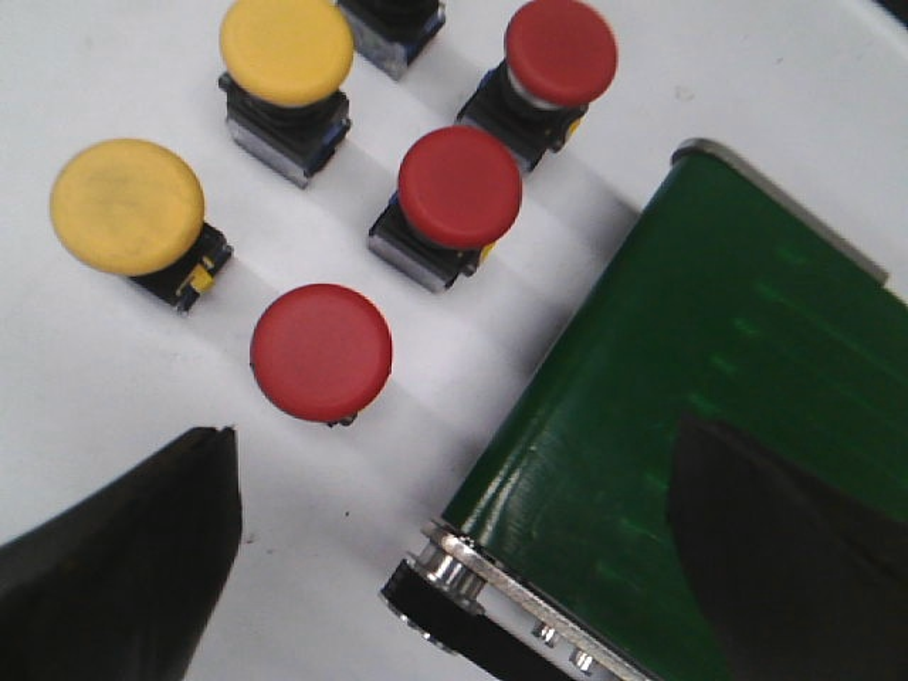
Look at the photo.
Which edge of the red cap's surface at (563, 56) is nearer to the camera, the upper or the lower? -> The lower edge.
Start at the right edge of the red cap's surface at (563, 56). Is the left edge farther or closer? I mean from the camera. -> Closer.
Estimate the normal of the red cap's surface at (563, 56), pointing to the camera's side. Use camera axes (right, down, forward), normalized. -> [0.19, -0.16, -0.97]
